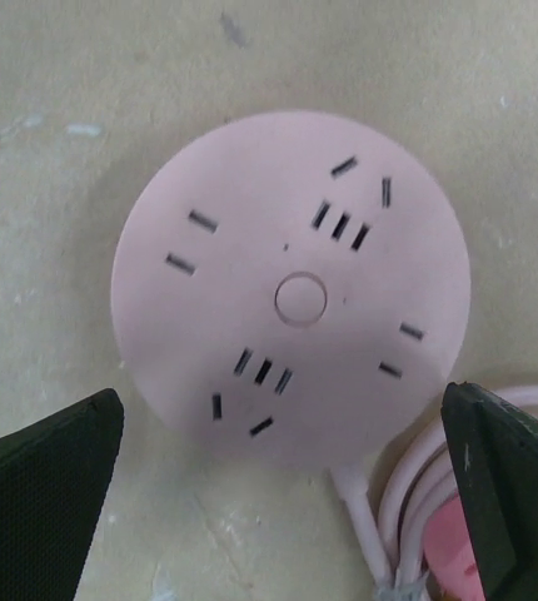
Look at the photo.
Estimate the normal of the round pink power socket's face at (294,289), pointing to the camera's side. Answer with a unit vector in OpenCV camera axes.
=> [0.10, 0.13, -0.99]
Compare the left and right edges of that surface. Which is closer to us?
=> Left.
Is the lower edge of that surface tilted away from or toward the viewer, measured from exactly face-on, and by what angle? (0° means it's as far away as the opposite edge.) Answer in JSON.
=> {"direction": "away", "degrees": 7}
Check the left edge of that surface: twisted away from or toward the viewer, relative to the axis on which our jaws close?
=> Toward.
